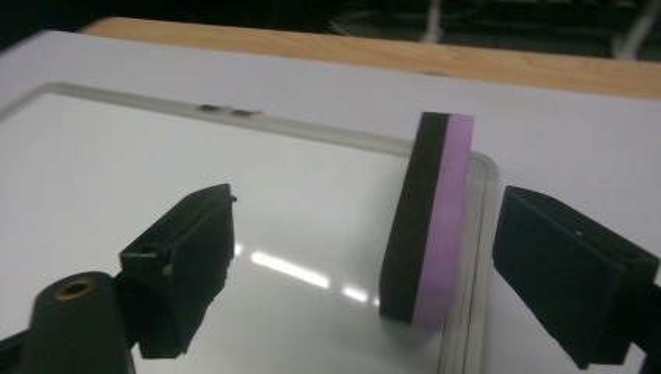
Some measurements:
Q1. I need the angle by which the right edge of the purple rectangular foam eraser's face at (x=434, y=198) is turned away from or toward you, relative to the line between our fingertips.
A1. 6° toward

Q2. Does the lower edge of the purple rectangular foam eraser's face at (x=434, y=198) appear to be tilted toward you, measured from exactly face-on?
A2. yes

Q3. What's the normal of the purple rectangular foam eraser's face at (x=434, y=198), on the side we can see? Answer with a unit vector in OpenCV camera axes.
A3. x=-0.10, y=-0.65, z=-0.75

